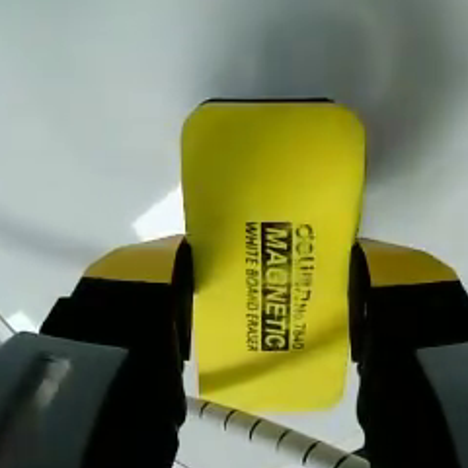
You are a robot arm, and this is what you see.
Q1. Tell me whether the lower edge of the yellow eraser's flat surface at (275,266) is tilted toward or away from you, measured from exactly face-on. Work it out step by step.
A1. Normal (right, down, forward): x=-0.10, y=0.40, z=-0.91
Result: Away

